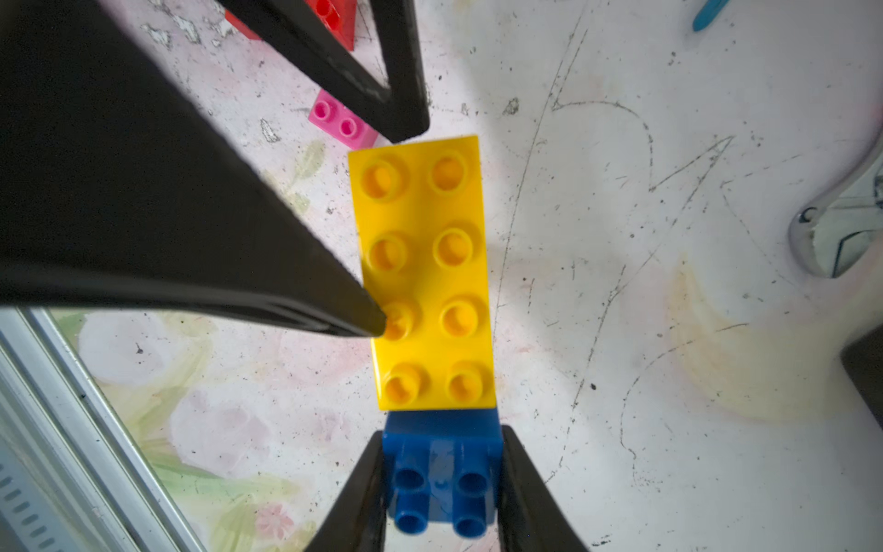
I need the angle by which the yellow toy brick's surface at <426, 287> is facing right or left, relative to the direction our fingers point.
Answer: 3 deg left.
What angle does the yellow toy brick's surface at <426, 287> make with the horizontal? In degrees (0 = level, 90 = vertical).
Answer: 1 deg.
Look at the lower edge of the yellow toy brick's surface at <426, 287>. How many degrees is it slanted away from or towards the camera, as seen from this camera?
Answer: 13 deg away.
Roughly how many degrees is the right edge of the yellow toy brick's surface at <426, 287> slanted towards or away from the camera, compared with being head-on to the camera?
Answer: 5 deg towards.
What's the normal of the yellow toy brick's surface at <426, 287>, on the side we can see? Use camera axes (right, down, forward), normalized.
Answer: (-0.04, 0.18, -0.98)
